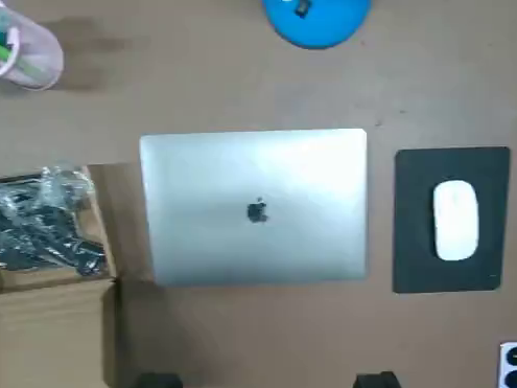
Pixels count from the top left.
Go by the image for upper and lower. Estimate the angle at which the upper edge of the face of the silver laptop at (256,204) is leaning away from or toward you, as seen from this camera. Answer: 6 deg toward.
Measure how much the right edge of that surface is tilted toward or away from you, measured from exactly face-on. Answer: 5 deg toward.
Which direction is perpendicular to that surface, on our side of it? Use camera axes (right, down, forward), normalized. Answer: [-0.08, 0.08, -0.99]
